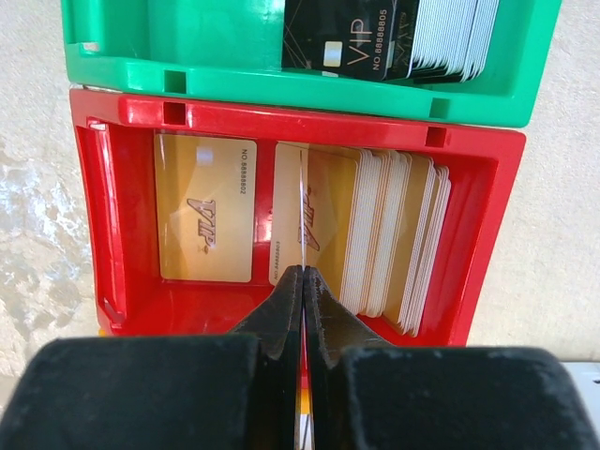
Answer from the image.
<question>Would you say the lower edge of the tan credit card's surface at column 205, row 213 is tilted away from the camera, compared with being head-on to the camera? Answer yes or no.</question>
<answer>Yes</answer>
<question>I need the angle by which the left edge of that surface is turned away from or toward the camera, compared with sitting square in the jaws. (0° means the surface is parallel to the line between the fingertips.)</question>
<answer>Toward the camera by 5°</answer>
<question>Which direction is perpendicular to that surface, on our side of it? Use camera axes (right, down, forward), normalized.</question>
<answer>[0.07, 0.33, -0.94]</answer>
